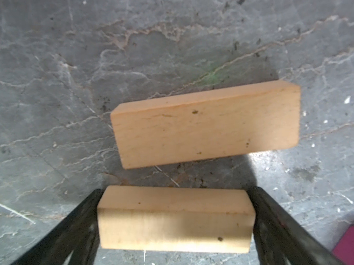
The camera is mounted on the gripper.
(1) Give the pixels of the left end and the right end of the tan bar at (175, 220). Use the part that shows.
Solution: (95, 217) and (257, 224)
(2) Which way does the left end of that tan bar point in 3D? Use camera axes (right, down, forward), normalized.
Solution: (-1.00, -0.01, 0.06)
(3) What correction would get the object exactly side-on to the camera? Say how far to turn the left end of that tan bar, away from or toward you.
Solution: Turn it 3 degrees toward me.
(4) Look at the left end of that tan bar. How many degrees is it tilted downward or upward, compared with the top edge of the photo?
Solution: 3 degrees upward.
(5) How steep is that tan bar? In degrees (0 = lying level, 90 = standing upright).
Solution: 3 degrees.
